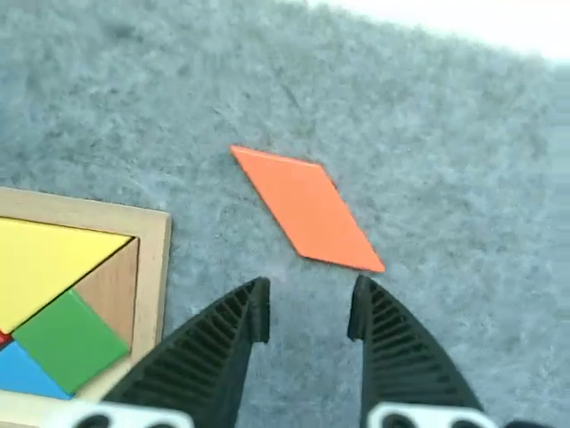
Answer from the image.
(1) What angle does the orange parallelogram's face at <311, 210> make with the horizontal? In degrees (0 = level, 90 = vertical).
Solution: 1 degree
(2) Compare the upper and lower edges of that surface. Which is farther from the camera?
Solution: lower
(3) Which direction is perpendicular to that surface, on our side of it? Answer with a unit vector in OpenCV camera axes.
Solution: [-0.03, 0.19, -0.98]
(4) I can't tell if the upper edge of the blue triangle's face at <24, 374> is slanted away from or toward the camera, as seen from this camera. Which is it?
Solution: toward
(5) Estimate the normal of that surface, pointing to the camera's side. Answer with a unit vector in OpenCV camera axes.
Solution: [-0.03, 0.22, -0.98]
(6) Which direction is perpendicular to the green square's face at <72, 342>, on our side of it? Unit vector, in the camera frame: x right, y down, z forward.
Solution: [-0.02, 0.20, -0.98]
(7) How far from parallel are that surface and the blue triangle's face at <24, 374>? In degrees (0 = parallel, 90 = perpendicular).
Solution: 1 degree
